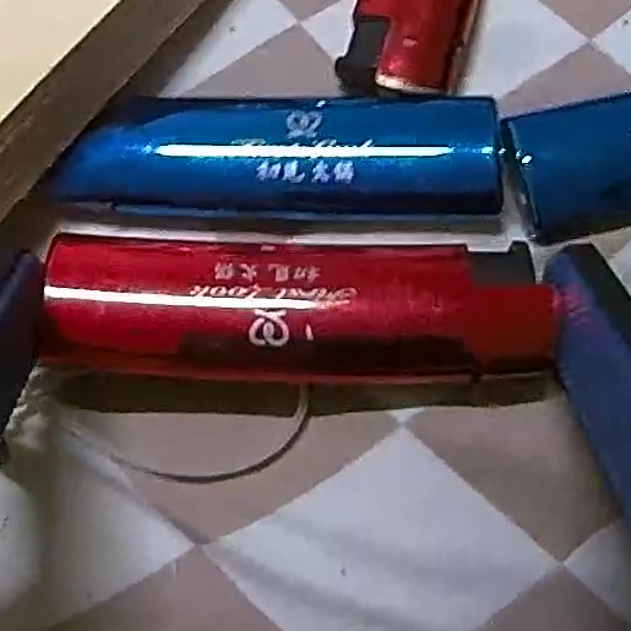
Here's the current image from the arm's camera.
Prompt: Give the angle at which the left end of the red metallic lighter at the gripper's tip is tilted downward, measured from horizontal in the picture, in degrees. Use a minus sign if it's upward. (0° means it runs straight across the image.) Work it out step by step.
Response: Ends: left 40,298; right 558,314
Result: -2

